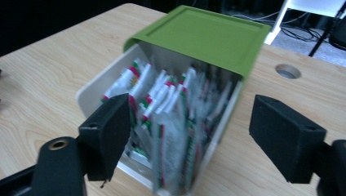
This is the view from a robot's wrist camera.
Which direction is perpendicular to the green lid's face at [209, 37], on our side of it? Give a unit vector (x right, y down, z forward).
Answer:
(0.01, -0.69, -0.72)
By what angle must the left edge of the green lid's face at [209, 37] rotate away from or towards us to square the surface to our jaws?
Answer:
0 degrees
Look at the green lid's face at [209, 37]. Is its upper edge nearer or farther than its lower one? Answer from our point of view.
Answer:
farther
